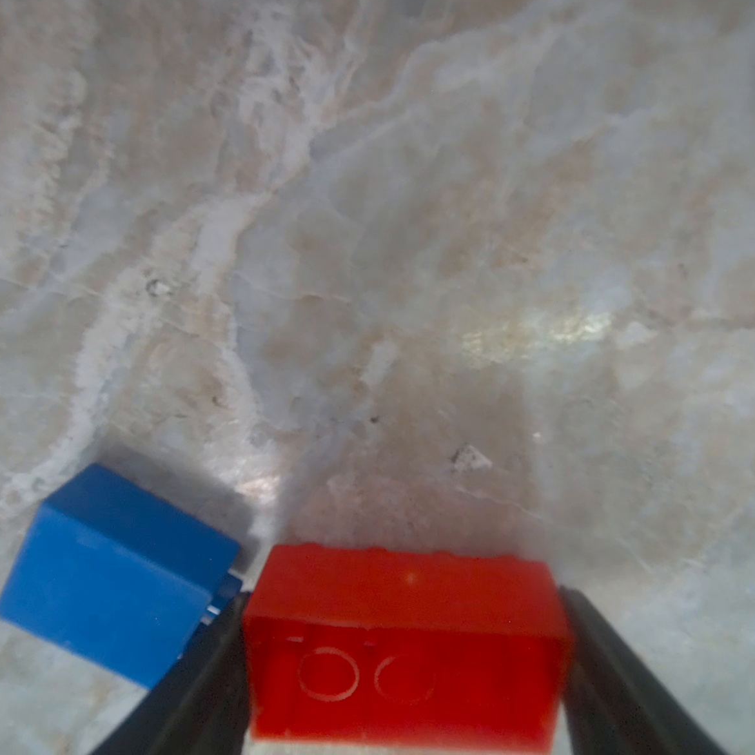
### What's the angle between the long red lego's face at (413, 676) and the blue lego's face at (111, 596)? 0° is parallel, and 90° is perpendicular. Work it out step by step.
Normal (right, down, forward): [-0.10, 0.13, -0.99]
Other normal: [-0.05, 0.34, -0.94]
Result: 12 degrees

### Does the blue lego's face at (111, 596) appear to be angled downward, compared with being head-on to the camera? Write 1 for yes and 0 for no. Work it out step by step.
Normal (right, down, forward): [-0.05, 0.34, -0.94]
Result: 1

